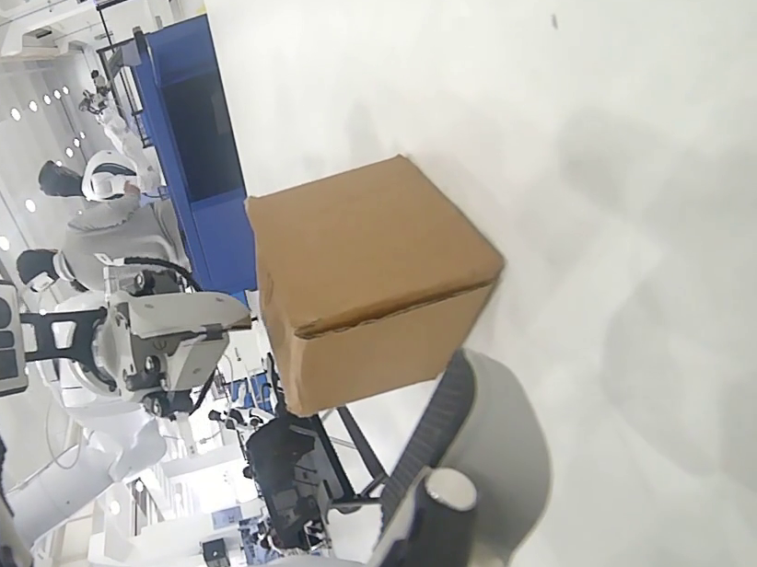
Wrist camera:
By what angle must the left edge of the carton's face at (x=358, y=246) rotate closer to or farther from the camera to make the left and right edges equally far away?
turn it 3 deg farther from the camera
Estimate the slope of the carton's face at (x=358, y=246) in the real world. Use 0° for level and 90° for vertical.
89 deg
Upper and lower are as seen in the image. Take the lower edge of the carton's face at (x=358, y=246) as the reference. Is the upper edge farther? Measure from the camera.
yes
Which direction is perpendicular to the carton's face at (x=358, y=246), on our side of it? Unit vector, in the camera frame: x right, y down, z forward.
x=0.08, y=-0.66, z=-0.75
